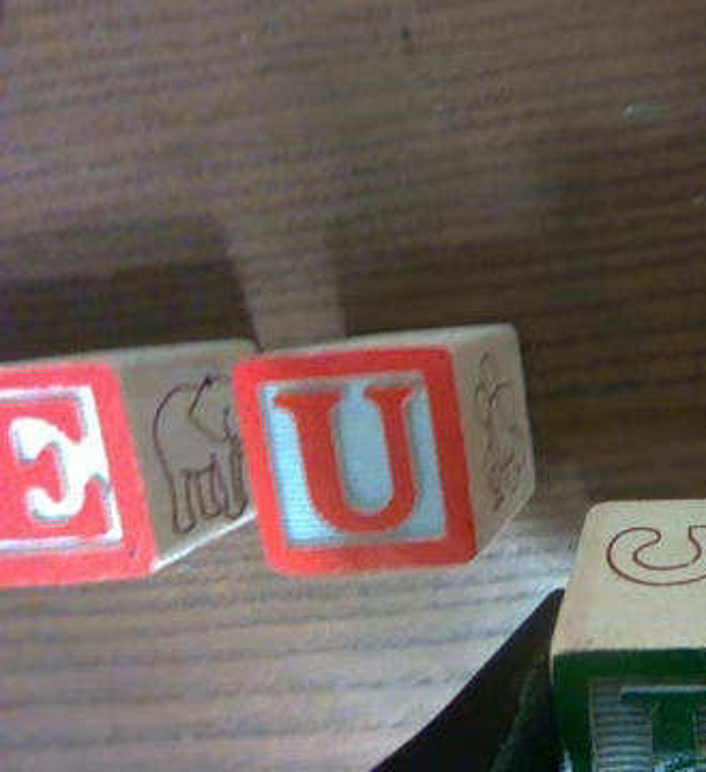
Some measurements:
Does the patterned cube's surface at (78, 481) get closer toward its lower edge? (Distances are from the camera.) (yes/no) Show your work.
Normal (right, down, forward): x=-0.45, y=0.15, z=-0.88
Result: No.
